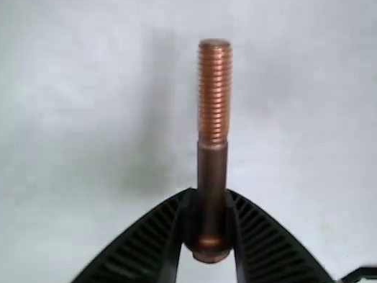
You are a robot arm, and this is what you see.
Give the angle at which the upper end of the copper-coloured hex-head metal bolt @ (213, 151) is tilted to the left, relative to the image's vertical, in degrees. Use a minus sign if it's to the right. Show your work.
Ends: upper (215, 39); lower (210, 263)
Result: -1
